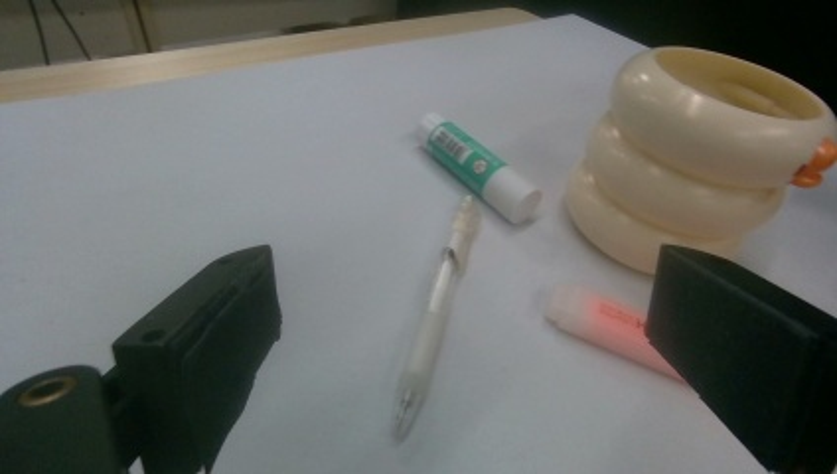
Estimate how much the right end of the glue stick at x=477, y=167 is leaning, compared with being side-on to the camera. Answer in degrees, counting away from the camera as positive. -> -32
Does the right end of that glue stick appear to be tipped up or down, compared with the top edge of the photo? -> down
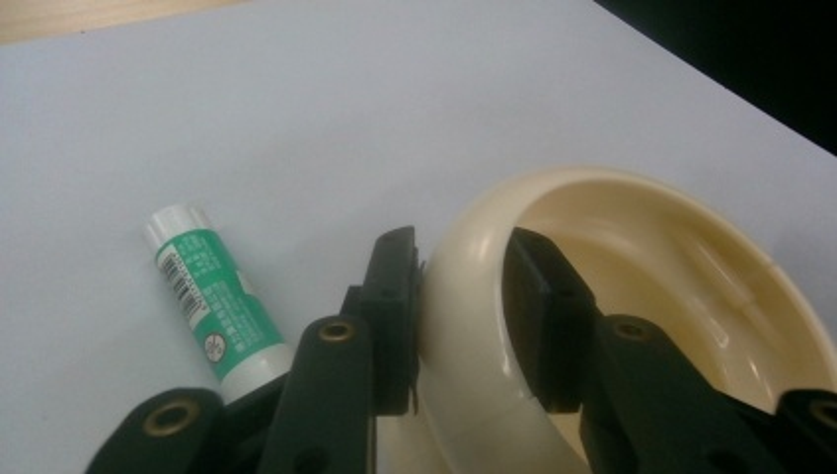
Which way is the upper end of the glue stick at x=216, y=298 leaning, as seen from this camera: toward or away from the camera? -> away from the camera
